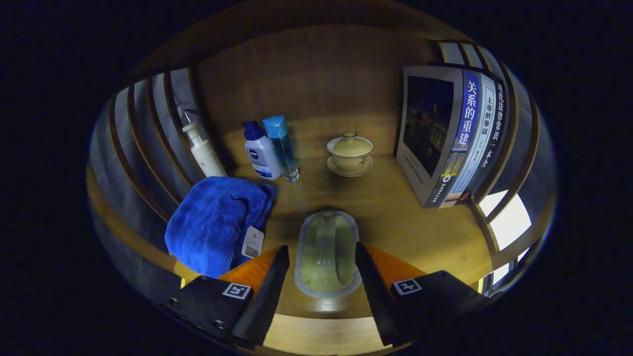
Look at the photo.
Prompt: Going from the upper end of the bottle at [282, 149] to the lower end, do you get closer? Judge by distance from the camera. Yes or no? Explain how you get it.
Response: Ends: lower [293, 181]; upper [273, 116]
Axis, upper to lower (right, down, forward): x=0.11, y=0.73, z=0.68
Result: No.

